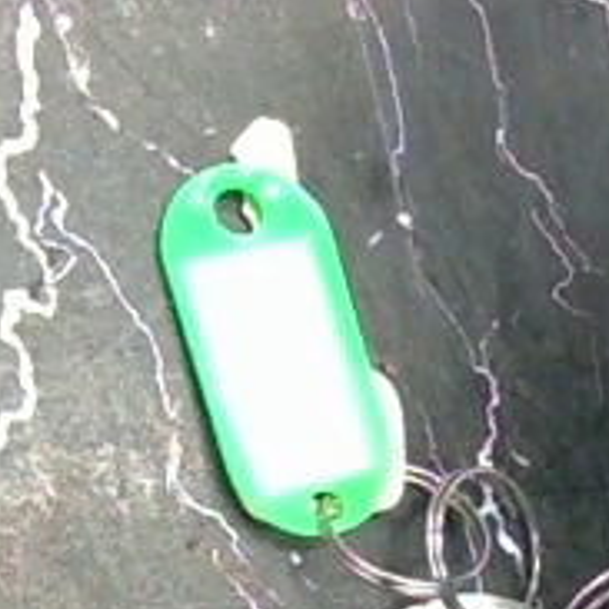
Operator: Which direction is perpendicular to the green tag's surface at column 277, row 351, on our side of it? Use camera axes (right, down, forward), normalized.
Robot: [0.22, -0.36, -0.91]
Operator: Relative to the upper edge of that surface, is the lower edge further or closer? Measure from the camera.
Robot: closer
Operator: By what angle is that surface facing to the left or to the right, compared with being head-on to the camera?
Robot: to the right by 13°
